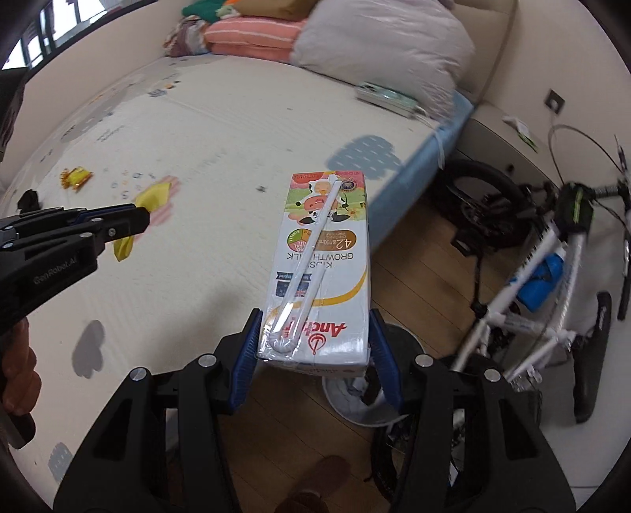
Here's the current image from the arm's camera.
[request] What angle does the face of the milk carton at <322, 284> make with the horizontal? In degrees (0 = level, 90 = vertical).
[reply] 11 deg.
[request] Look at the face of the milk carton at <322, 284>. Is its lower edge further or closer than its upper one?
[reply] Closer.
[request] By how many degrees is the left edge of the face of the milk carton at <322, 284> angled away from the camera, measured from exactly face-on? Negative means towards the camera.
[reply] 7
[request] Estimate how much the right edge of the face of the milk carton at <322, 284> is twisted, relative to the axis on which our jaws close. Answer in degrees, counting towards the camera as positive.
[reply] 8
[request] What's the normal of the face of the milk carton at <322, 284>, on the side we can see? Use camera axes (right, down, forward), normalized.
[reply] (-0.13, -0.52, -0.84)
